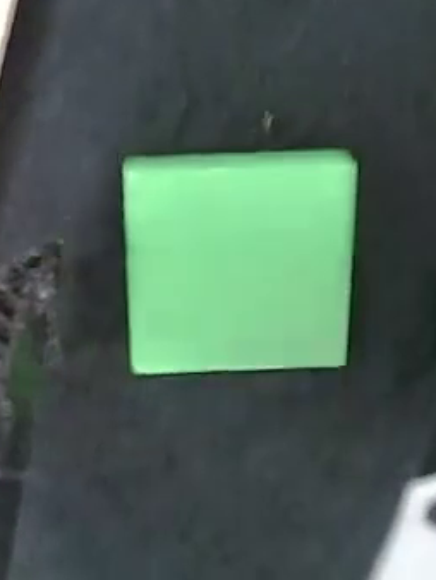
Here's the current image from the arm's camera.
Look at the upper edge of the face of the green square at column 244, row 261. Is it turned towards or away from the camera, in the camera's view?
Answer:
towards
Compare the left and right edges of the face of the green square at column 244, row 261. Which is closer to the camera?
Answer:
left
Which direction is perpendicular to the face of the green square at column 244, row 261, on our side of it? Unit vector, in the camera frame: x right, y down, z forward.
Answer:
x=0.11, y=0.41, z=-0.90
